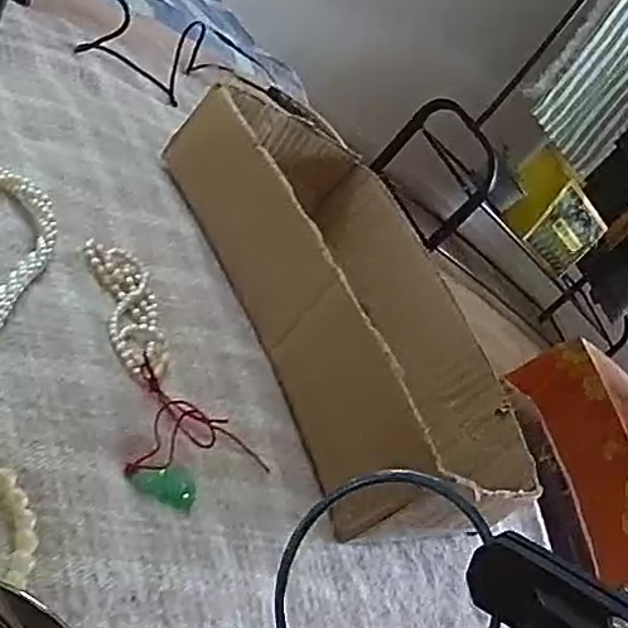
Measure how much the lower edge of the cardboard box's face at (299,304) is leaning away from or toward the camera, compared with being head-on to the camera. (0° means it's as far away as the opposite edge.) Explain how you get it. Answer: Normal (right, down, forward): [-0.62, -0.10, -0.78]
Result: toward the camera by 8 deg
